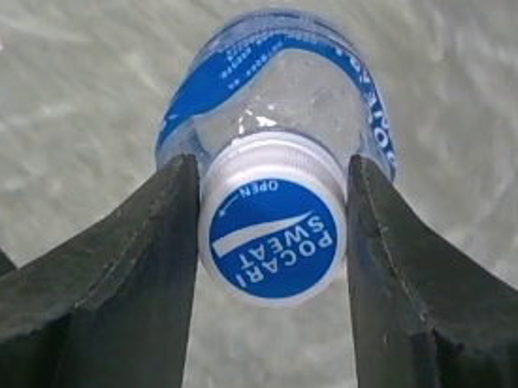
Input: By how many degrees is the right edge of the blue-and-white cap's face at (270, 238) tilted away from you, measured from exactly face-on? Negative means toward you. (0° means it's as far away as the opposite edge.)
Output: -3
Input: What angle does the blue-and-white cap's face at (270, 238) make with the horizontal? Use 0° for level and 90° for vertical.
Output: 16 degrees
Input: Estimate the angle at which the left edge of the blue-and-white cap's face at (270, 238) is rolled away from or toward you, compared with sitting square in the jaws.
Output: 0 degrees
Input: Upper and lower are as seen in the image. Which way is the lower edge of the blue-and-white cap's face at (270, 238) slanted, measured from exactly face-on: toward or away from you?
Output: away
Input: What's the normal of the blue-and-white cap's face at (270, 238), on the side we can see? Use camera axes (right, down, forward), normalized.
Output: x=-0.05, y=0.48, z=-0.88
